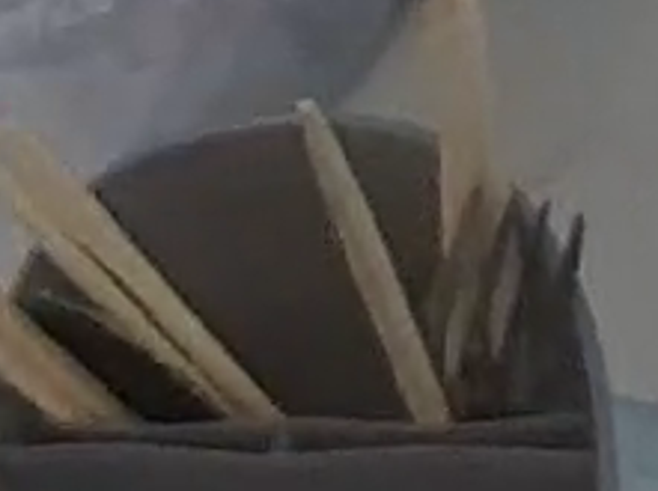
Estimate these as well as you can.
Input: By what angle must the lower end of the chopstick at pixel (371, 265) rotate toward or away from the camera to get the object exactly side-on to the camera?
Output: turn it 10 degrees away from the camera
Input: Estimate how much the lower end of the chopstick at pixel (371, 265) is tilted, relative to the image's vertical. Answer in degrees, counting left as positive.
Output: -22
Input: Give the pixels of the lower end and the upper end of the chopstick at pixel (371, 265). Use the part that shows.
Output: (437, 428) and (305, 101)
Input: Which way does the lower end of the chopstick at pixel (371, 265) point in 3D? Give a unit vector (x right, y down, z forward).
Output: (0.35, 0.92, -0.18)
